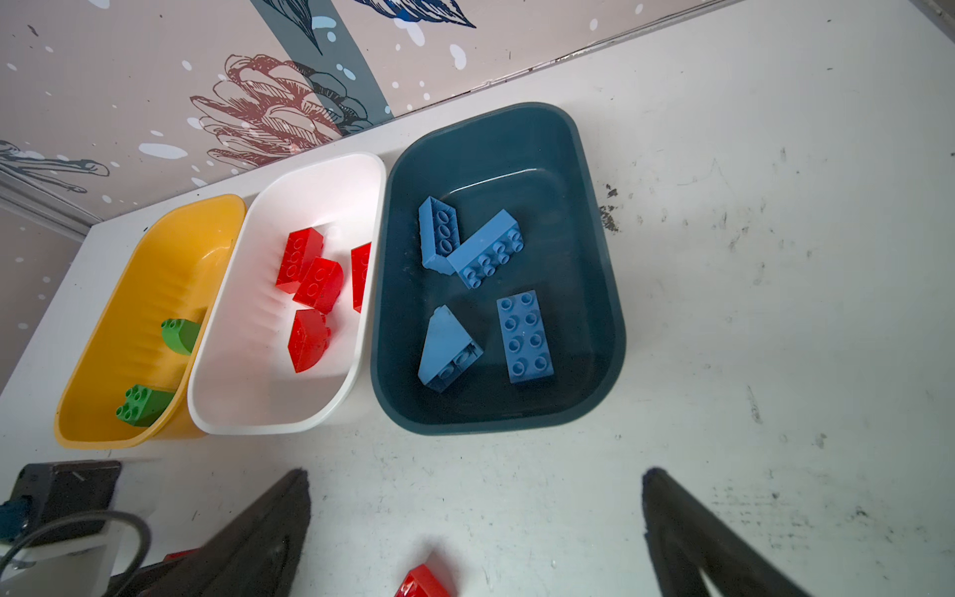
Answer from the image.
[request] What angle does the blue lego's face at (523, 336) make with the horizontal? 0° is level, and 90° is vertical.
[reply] 2 deg
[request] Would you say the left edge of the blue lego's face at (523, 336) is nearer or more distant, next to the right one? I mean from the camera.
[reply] More distant
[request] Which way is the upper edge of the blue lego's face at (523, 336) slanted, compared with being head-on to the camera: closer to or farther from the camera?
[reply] Farther
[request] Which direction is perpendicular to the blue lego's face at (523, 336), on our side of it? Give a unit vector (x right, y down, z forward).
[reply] x=-0.32, y=-0.38, z=-0.87
